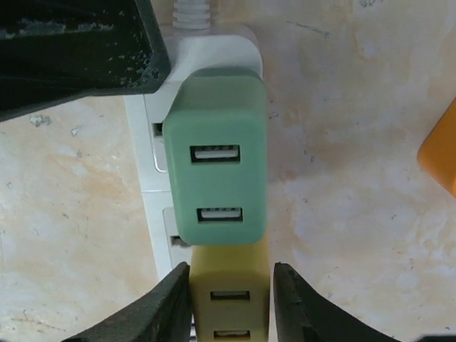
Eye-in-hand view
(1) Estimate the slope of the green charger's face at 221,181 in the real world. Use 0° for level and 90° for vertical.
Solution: 0 deg.
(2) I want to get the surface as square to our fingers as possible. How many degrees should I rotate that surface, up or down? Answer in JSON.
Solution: {"turn": "down", "degrees": 18}
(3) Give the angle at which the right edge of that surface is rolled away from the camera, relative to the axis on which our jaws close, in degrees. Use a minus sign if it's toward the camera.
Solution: 1
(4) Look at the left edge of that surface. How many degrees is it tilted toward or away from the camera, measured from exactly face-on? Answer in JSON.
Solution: {"direction": "away", "degrees": 2}
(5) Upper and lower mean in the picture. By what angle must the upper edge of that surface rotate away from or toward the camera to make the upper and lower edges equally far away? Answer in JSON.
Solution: {"turn": "away", "degrees": 27}
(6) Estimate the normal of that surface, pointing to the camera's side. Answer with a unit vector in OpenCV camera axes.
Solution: (-0.02, 0.43, -0.90)
